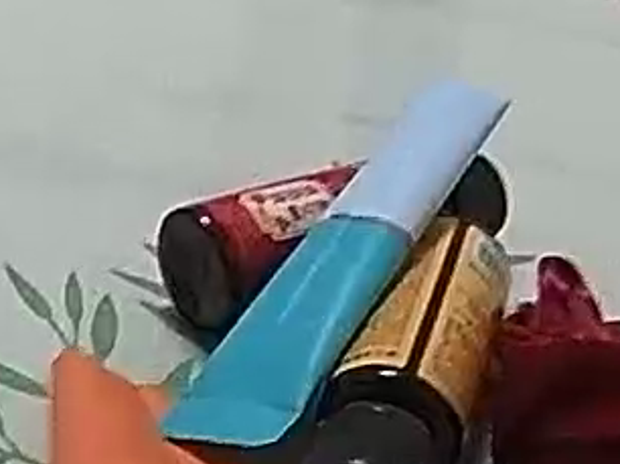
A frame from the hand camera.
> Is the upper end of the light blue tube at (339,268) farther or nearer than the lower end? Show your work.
Ends: upper (477,78); lower (201,461)
Axis, lower to upper (right, down, forward): [0.47, -0.62, 0.62]
Result: farther
